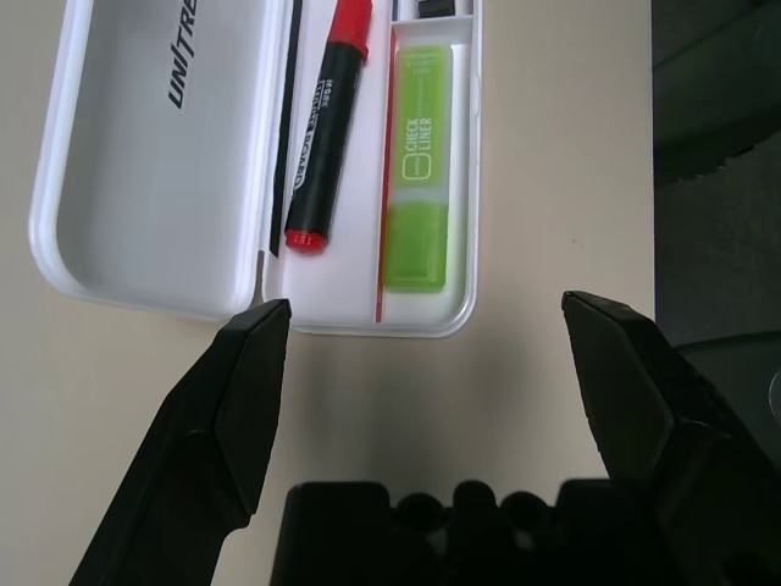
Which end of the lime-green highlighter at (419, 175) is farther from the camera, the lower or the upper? The upper end.
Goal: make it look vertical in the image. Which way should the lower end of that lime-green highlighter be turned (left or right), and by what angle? Turn it right by 1 degree.
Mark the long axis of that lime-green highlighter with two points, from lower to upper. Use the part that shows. (416, 292) and (421, 45)
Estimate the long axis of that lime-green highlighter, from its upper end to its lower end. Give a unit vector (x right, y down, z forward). x=-0.03, y=0.99, z=-0.17
